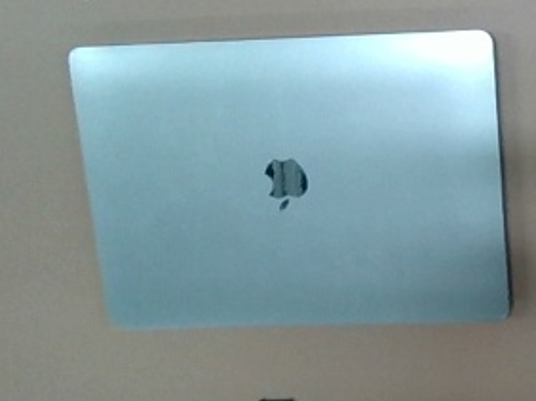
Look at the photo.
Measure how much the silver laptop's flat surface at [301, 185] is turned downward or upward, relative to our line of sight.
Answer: Down by 15°
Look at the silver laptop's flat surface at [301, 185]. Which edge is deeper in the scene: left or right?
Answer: Left
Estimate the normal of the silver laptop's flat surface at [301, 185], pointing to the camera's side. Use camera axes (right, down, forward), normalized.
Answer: [-0.41, 0.25, -0.88]
